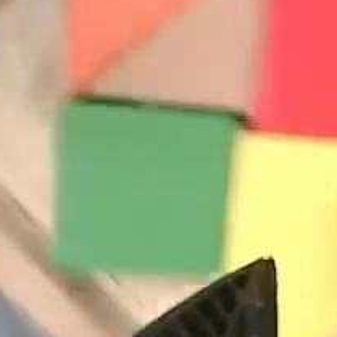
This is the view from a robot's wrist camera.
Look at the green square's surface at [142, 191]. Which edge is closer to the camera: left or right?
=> Right
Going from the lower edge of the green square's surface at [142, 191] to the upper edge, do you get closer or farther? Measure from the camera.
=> Closer
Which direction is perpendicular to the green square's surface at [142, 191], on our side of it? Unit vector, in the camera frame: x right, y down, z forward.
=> x=-0.16, y=0.28, z=-0.94
